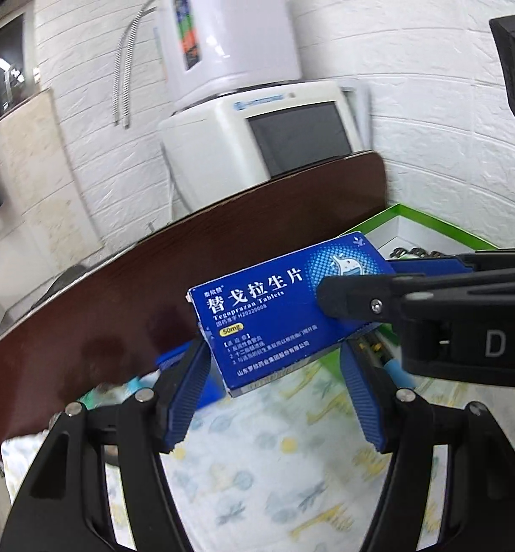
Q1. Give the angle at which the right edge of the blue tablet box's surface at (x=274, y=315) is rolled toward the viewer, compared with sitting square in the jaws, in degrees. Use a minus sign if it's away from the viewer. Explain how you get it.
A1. Normal (right, down, forward): [0.03, -0.56, -0.82]
Line between the fingertips: [1.00, 0.01, -0.07]
Result: -5

